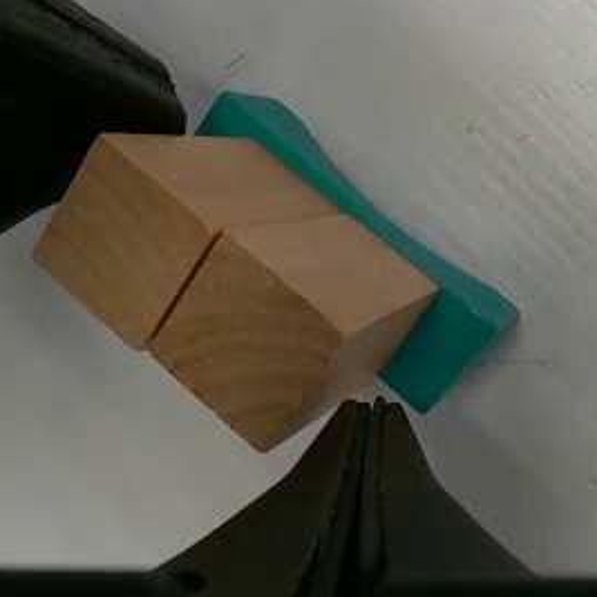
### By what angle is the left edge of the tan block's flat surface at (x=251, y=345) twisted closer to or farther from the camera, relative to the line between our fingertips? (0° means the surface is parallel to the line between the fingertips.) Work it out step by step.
Normal (right, down, forward): (-0.38, 0.14, -0.91)
Line between the fingertips: (0.99, 0.01, -0.13)
Result: 15 degrees farther from the camera

